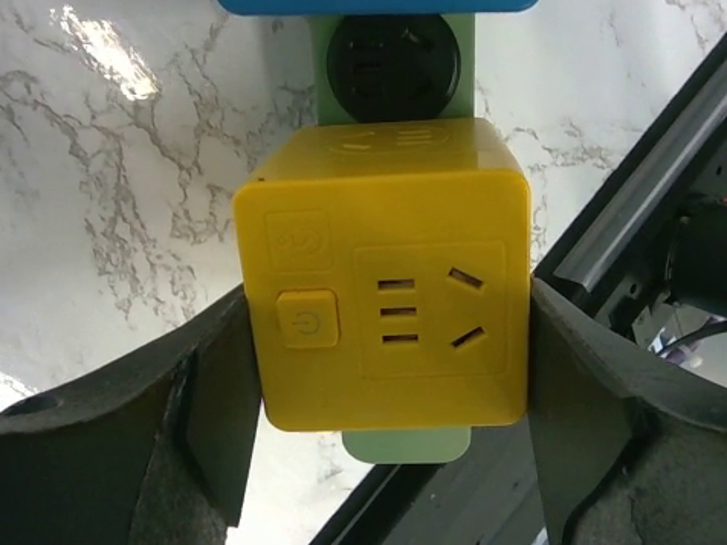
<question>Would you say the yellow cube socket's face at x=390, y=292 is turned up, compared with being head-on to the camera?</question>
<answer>No.</answer>
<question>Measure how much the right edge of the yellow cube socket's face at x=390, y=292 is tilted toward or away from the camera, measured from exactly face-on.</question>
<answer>0 degrees.</answer>
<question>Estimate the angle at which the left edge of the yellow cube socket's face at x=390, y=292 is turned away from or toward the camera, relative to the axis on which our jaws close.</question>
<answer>Toward the camera by 1 degree.</answer>
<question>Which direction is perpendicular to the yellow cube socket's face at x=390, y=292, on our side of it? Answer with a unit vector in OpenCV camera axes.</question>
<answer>(-0.05, 0.36, -0.93)</answer>
